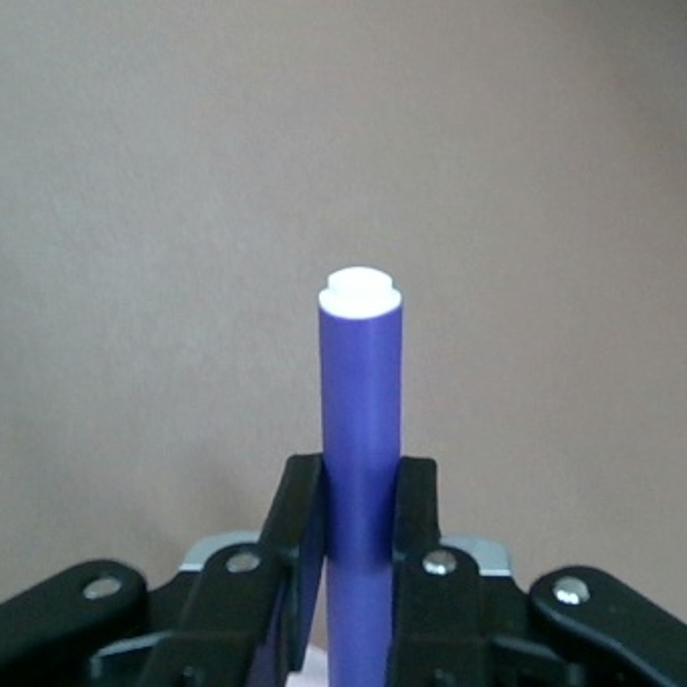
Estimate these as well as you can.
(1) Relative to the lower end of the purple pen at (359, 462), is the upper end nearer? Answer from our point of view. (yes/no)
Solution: yes
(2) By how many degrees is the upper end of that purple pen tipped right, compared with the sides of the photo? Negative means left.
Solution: 0
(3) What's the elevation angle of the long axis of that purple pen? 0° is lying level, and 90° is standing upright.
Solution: 33 degrees
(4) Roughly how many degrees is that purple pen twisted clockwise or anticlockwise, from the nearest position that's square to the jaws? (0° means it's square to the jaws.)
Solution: clockwise by 2 degrees
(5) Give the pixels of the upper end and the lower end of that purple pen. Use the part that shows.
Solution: (359, 267) and (360, 686)
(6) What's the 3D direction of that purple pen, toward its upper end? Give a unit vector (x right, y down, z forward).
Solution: x=-0.01, y=-0.91, z=-0.41
